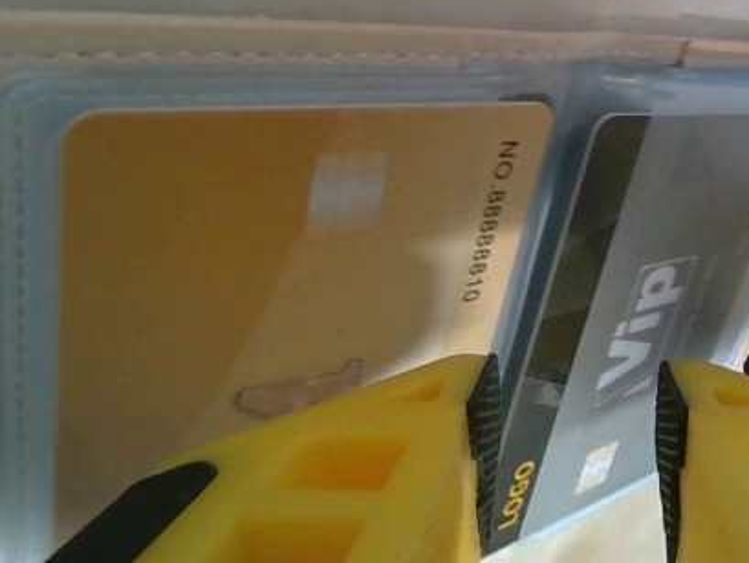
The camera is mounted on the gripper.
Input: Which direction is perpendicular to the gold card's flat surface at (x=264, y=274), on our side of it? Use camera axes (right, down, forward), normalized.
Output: [0.40, 0.53, -0.75]
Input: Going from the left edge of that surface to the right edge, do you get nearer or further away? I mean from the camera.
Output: further away
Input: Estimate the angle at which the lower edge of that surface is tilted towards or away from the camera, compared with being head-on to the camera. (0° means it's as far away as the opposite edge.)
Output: 33° away
